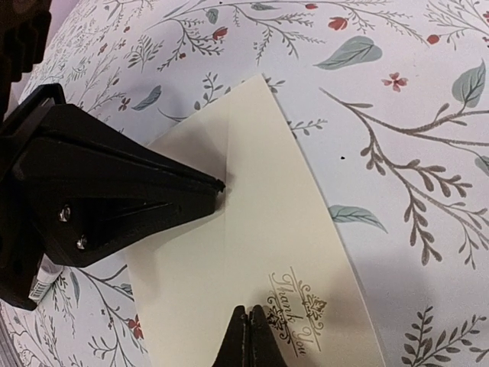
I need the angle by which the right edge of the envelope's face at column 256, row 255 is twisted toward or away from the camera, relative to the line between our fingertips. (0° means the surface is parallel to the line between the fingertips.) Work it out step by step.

Normal (right, down, forward): (-0.41, -0.27, -0.87)
Line between the fingertips: (1.00, -0.02, -0.01)
Result: 23 degrees toward the camera

